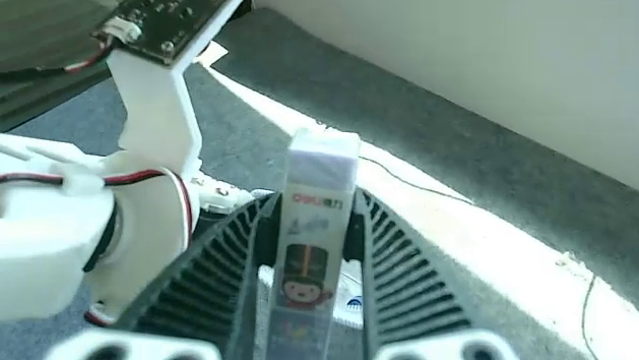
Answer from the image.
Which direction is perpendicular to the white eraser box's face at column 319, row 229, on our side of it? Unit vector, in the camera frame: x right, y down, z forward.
(-0.08, 0.38, -0.92)
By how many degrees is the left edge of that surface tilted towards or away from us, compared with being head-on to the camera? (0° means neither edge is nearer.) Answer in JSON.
{"direction": "away", "degrees": 5}
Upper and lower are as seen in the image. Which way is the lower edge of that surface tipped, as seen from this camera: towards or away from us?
Away
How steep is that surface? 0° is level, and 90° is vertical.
63°
